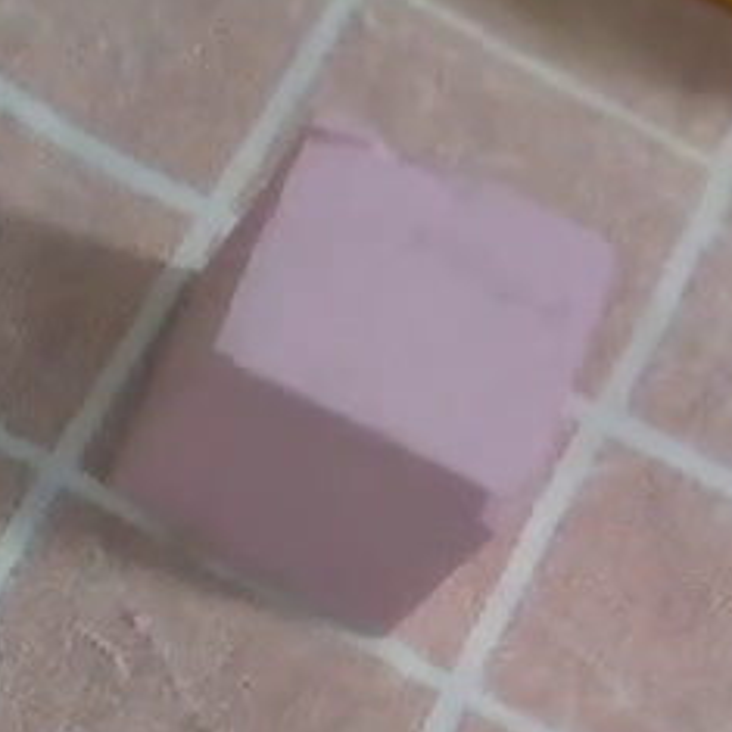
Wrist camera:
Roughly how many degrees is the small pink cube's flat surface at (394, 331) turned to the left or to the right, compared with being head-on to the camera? 25 deg right
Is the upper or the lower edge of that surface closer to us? lower
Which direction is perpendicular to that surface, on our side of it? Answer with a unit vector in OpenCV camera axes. (0.37, -0.47, -0.80)
